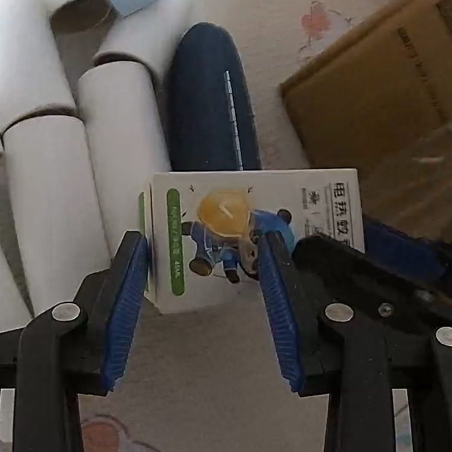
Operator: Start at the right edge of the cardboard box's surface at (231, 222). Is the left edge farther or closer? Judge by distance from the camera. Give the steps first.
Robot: Normal (right, down, forward): (0.32, -0.15, -0.94)
Result: closer
